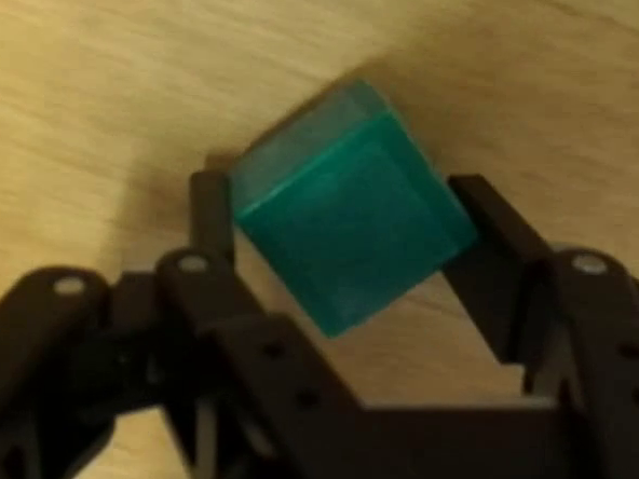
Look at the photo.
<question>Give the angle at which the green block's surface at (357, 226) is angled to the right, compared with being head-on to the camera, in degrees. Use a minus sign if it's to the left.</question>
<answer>9</answer>
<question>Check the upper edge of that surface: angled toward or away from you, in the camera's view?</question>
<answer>Toward</answer>
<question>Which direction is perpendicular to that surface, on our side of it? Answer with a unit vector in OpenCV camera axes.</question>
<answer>[0.10, 0.31, -0.94]</answer>
